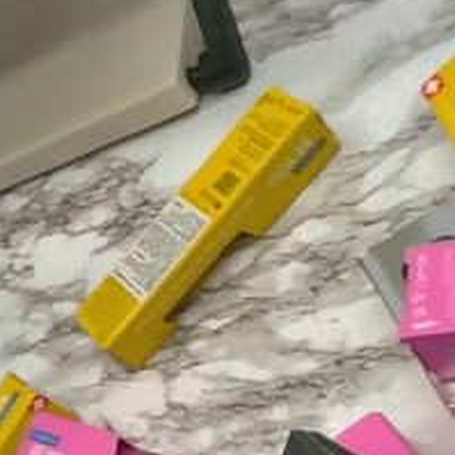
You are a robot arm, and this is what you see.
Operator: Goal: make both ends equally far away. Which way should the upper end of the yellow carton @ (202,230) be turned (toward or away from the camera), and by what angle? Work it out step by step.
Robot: Ends: upper (314,110); lower (97,342)
Axis, lower to upper (right, down, forward): [0.68, -0.73, 0.08]
Result: turn it toward the camera by 3 degrees
